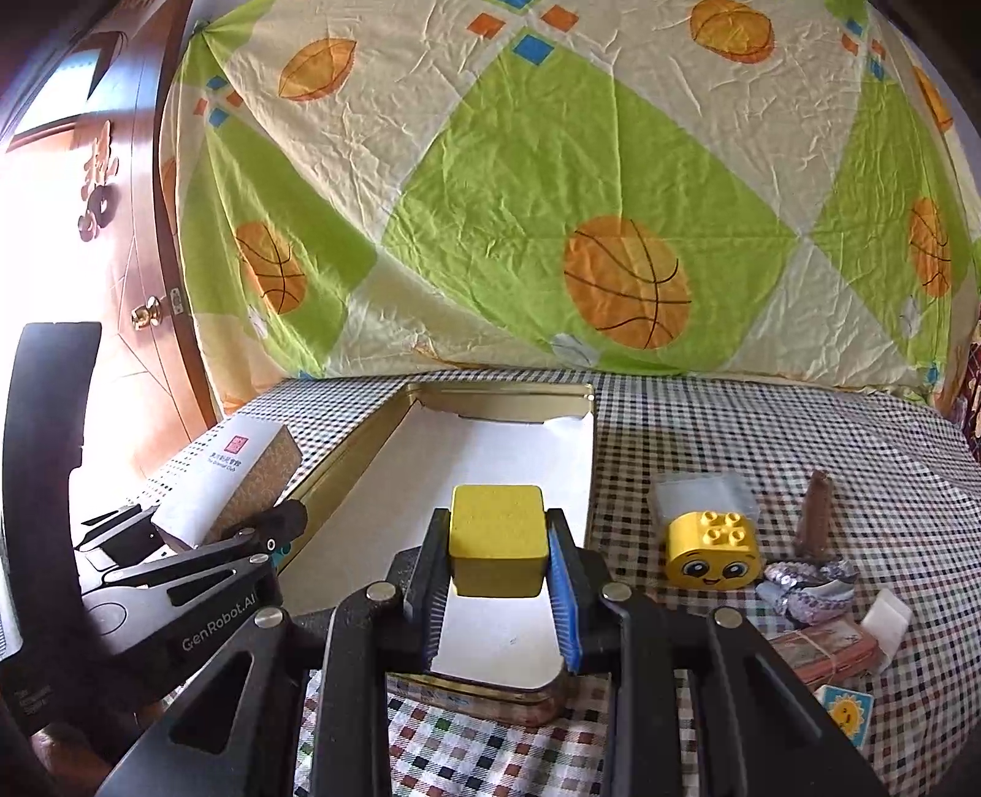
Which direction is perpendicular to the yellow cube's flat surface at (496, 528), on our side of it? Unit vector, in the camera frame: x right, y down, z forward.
[-0.04, -0.84, -0.54]
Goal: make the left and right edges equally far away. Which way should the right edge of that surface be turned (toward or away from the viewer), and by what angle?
turn it 2° away from the viewer
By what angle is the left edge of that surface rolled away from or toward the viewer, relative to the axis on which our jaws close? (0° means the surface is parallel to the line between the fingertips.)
2° away
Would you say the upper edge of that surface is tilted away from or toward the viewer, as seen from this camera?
away
